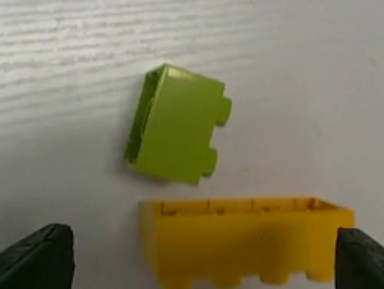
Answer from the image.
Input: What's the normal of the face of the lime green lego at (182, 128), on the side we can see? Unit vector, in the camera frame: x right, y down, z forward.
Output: x=0.19, y=0.26, z=-0.95
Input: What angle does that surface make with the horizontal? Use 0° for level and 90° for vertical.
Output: 13 degrees
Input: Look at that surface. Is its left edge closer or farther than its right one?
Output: Closer
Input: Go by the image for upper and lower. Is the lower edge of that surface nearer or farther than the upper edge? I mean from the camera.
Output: Farther
